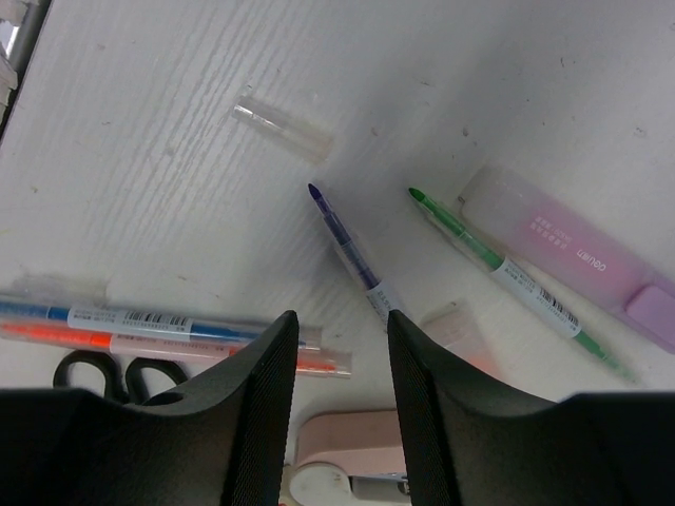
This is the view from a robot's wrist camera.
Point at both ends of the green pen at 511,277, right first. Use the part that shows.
635,384 and 408,189
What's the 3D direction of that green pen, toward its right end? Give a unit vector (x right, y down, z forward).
x=0.78, y=0.58, z=0.23
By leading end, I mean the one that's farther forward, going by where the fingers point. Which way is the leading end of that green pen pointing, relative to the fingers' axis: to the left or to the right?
To the left.
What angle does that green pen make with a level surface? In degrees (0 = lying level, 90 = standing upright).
0 degrees.
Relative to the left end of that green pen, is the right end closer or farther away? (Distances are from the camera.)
Farther away.
